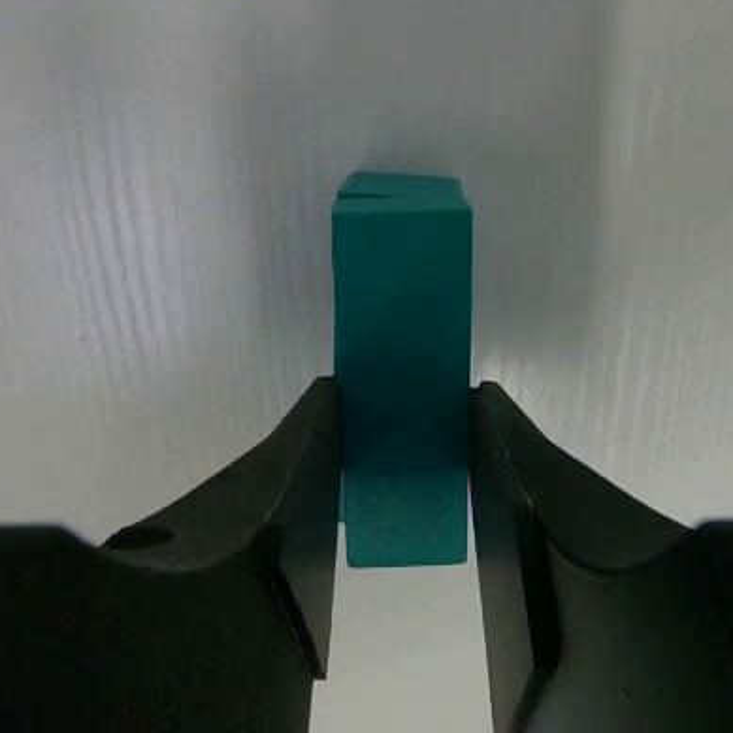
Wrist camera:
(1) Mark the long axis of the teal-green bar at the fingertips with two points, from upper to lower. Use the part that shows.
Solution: (398, 174) and (401, 565)
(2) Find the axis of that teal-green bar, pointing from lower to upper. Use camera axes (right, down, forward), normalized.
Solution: x=-0.02, y=-0.93, z=-0.37
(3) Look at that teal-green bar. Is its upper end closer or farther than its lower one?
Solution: closer
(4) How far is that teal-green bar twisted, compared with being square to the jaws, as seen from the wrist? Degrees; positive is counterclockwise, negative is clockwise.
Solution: 0
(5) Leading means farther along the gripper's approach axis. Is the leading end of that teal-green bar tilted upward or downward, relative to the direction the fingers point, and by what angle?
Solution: 57° up
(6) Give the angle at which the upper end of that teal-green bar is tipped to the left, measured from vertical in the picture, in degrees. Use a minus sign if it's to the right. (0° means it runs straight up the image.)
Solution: 1
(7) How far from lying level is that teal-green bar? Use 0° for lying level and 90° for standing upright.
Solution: 2°
